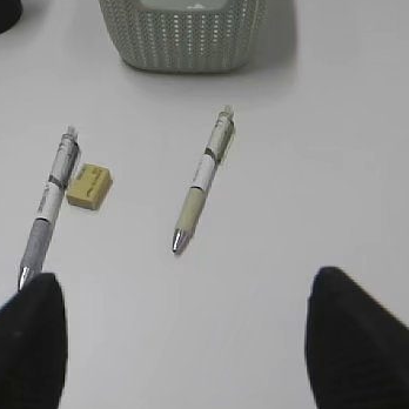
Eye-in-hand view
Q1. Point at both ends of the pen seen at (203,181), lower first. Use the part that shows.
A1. (174,254) and (232,107)

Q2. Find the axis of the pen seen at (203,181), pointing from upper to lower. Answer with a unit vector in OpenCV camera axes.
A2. [-0.29, 0.77, -0.57]

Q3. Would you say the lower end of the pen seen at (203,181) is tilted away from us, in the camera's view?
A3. No

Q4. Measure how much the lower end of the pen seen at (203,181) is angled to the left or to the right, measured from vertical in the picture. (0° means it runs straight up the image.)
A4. To the left by 22 degrees

